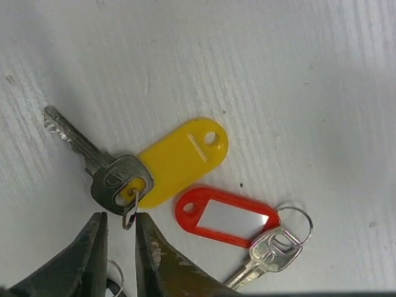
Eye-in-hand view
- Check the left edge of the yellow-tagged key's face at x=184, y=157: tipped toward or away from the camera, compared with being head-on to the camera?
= toward the camera
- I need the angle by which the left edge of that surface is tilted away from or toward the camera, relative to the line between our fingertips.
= 3 degrees toward the camera
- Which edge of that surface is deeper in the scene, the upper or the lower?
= the lower edge
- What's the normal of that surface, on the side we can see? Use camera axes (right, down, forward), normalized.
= [0.24, 0.24, -0.94]
